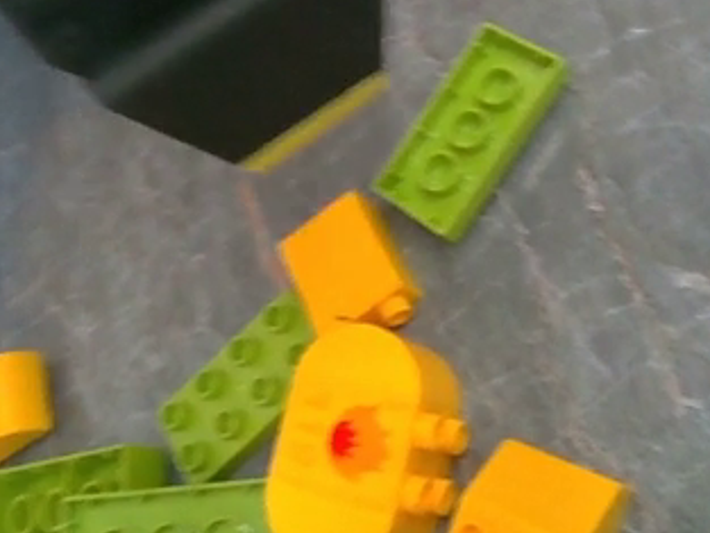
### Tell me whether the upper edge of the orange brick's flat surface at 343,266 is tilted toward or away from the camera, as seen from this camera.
away

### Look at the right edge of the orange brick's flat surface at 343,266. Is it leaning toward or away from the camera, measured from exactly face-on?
toward

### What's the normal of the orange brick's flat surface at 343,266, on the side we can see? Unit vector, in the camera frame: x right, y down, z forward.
(-0.49, -0.25, -0.83)

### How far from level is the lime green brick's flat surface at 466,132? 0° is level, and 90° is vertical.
1 degree

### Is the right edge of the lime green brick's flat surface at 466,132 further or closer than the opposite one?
closer

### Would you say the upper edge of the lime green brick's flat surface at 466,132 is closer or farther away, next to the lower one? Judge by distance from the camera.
farther away

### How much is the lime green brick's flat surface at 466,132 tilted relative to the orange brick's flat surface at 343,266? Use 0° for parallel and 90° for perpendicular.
0 degrees

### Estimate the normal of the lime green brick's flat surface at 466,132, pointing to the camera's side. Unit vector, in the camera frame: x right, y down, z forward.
(-0.49, -0.25, -0.84)

